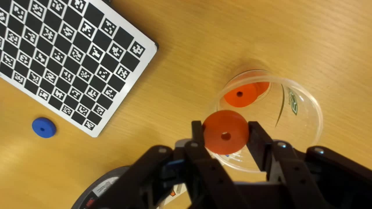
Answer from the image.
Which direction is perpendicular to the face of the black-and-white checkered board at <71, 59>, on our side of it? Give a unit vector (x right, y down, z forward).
(-0.20, 0.51, -0.83)

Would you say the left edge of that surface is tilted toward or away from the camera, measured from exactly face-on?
Away from the camera.

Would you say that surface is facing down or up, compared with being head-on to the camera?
Down.

